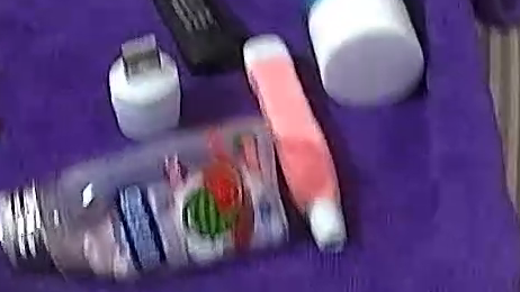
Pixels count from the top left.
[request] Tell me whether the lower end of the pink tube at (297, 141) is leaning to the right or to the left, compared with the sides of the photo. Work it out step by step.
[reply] Ends: lower (335, 246); upper (258, 37)
Result: right
